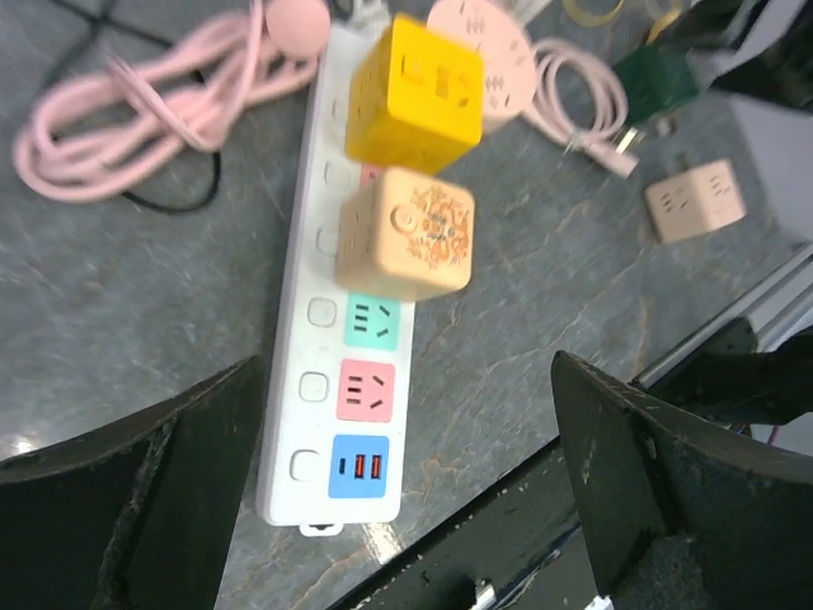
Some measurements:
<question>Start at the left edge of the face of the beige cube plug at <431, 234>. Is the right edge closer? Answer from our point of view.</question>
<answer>no</answer>
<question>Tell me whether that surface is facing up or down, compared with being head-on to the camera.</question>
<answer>up</answer>
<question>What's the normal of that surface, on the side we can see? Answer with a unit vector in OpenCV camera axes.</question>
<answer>(0.46, -0.13, -0.88)</answer>
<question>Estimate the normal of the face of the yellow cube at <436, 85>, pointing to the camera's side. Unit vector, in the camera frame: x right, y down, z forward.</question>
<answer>(0.46, -0.14, -0.88)</answer>
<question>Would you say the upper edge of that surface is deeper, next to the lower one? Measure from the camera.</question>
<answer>yes</answer>
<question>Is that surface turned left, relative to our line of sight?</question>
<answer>no</answer>
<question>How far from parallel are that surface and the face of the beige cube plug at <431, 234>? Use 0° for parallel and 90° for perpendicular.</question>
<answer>1 degree</answer>
